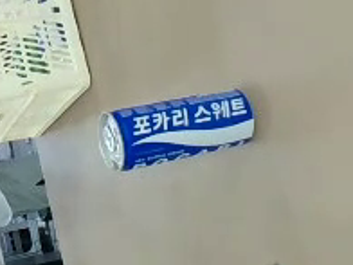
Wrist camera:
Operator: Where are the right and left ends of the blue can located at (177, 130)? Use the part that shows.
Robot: (254, 116) and (100, 144)
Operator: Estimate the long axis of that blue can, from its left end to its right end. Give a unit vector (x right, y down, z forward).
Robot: (0.94, -0.17, 0.30)
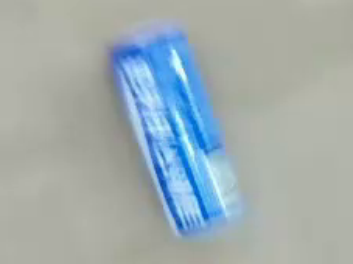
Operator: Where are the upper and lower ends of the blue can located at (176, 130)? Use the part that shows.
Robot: (143, 31) and (211, 229)
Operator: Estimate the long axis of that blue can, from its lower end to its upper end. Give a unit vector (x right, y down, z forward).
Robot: (-0.33, -0.94, -0.03)
